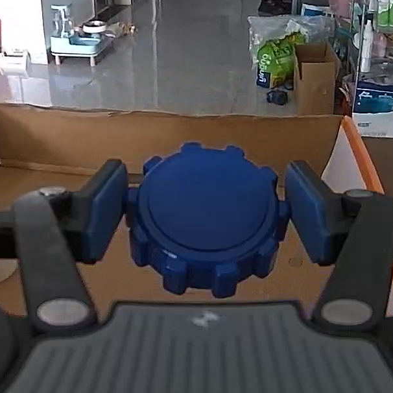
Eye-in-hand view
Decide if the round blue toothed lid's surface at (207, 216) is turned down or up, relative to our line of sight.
up
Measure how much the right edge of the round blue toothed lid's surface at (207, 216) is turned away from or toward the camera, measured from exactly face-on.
3° away
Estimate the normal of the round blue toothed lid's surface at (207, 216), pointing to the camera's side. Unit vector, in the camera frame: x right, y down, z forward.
x=0.03, y=-0.54, z=-0.84
